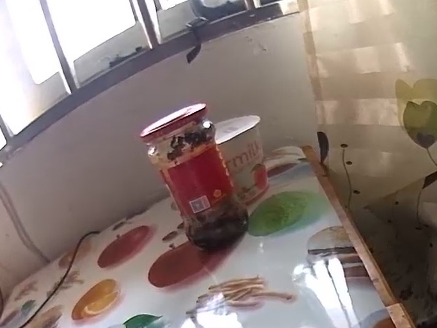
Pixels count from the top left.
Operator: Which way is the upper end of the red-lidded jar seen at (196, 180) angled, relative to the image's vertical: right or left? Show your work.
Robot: Ends: upper (169, 114); lower (226, 245)
Result: Left
